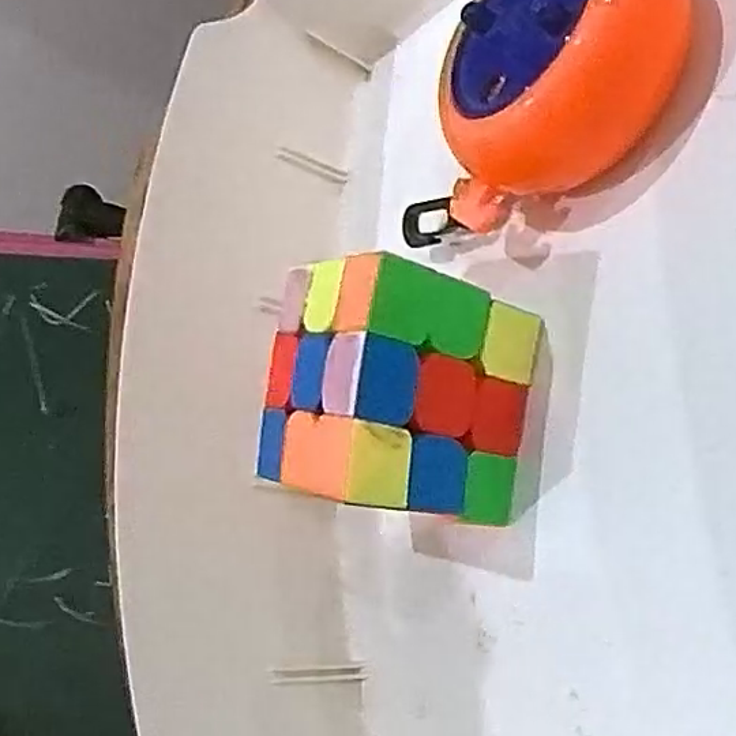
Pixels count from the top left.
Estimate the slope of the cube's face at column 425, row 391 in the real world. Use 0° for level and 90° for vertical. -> 86 deg
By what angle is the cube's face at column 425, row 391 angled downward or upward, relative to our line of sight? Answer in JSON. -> {"direction": "down", "degrees": 4}
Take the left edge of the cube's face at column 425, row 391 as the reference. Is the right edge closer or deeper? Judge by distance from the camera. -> deeper
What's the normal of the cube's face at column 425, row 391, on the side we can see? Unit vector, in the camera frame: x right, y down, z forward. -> [0.46, 0.04, -0.88]
